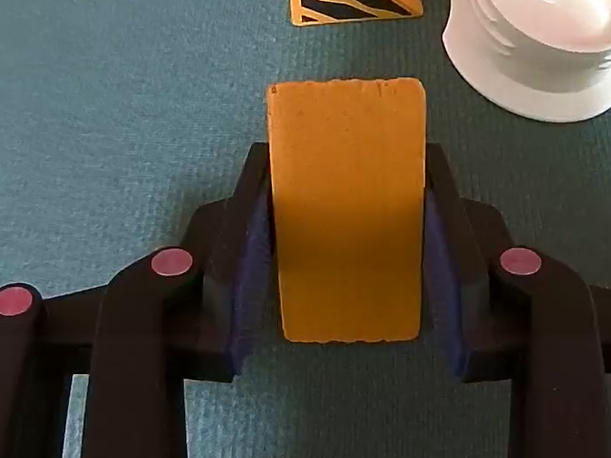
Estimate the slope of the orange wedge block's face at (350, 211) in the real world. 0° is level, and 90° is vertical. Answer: 44°
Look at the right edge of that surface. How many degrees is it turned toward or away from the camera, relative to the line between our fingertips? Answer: 0°
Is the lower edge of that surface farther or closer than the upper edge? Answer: farther
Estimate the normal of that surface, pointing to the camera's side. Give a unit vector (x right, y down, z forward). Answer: [-0.08, 0.45, -0.89]
